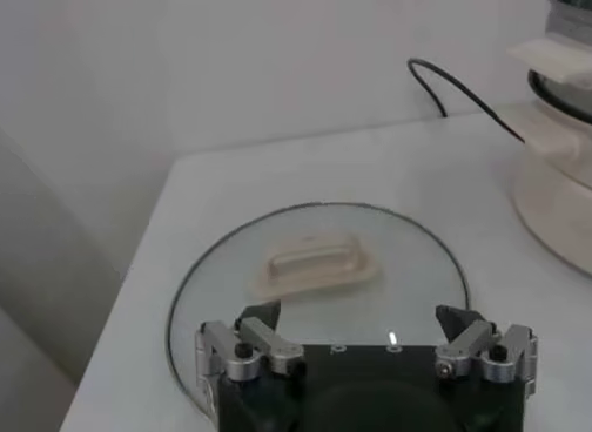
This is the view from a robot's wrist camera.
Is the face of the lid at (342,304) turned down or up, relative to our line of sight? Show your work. Normal (right, down, forward): [-0.15, -0.78, -0.61]
Result: up
